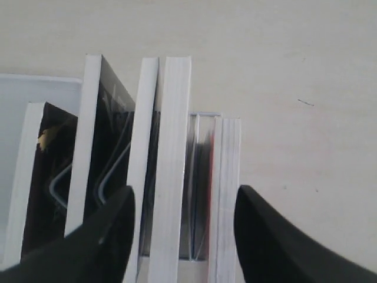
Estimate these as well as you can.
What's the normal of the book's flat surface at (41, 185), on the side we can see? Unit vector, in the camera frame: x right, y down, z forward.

[1.00, 0.07, -0.02]

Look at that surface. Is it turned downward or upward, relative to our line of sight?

down

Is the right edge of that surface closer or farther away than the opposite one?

farther away

